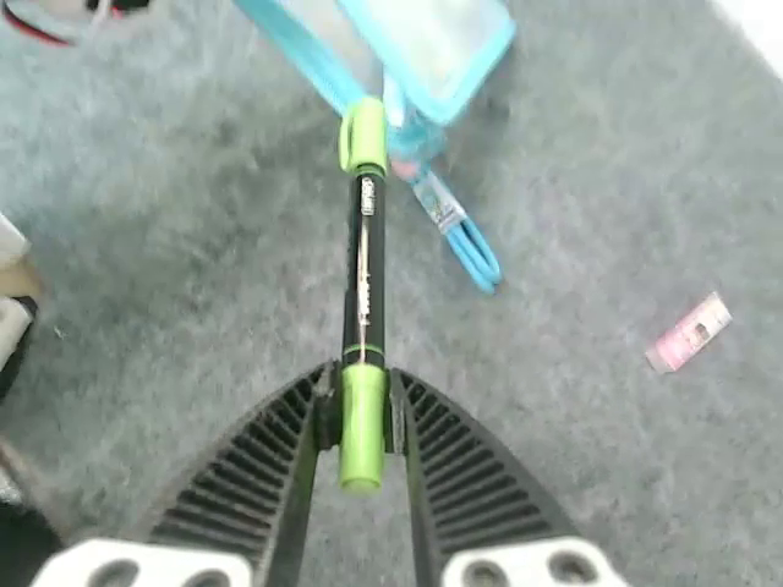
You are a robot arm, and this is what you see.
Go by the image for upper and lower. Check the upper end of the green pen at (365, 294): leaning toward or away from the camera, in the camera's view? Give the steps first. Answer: Ends: upper (369, 98); lower (361, 491)
Axis, lower to upper (right, down, forward): x=-0.01, y=-0.85, z=0.53
Result: Away.
